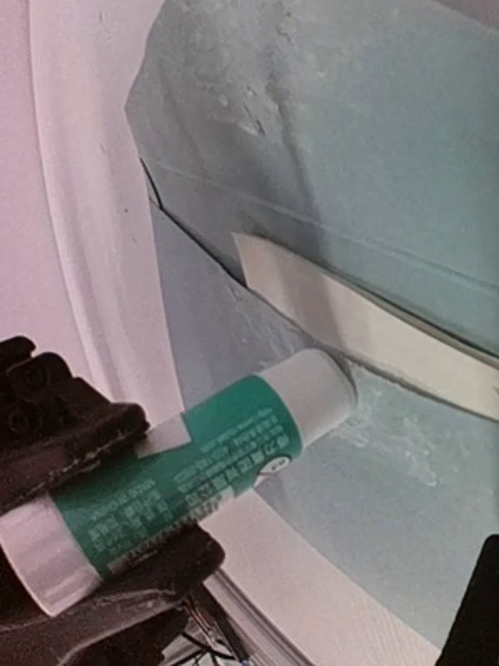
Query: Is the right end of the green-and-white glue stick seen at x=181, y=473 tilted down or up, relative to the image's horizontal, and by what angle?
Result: 33 degrees up
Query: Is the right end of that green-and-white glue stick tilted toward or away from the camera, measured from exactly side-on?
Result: away
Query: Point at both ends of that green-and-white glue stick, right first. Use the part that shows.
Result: x=342, y=369 and x=20, y=580
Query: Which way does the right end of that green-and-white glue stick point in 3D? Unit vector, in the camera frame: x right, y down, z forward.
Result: [0.79, -0.40, 0.47]
